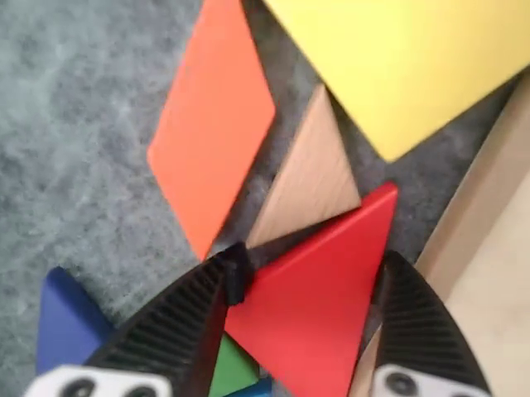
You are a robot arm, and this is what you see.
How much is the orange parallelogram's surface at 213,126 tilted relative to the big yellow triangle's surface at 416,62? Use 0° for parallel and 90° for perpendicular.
2°
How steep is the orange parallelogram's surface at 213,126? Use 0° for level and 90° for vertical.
2°
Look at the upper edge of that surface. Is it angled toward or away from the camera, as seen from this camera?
toward
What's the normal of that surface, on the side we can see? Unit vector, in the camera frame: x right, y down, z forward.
x=0.02, y=0.37, z=-0.93
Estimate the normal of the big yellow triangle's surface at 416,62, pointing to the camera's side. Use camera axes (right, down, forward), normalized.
x=-0.01, y=0.36, z=-0.93
